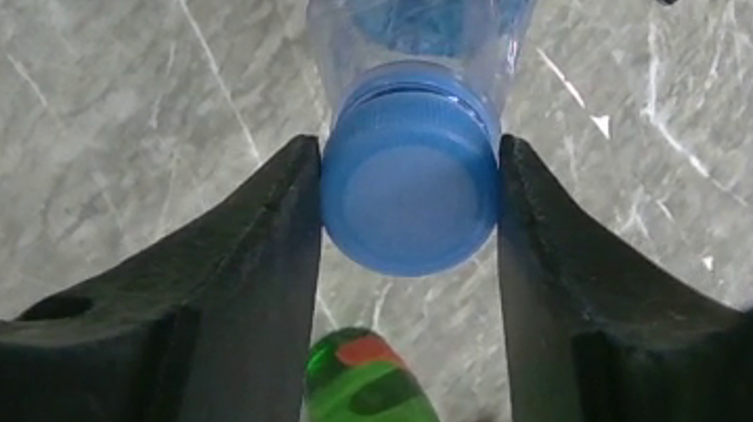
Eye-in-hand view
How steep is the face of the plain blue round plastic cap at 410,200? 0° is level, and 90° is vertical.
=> 24°.
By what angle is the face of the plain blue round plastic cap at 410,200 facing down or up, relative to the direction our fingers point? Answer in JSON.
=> {"direction": "up", "degrees": 31}
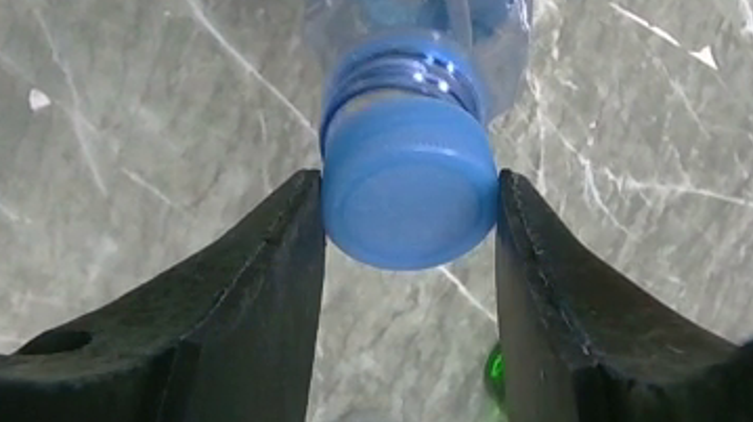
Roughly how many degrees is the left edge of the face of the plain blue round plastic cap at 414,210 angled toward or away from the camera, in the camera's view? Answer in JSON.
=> {"direction": "toward", "degrees": 8}
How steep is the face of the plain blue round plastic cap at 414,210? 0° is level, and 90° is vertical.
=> 22°.
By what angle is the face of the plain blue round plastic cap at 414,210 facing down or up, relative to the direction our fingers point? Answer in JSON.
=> {"direction": "up", "degrees": 19}
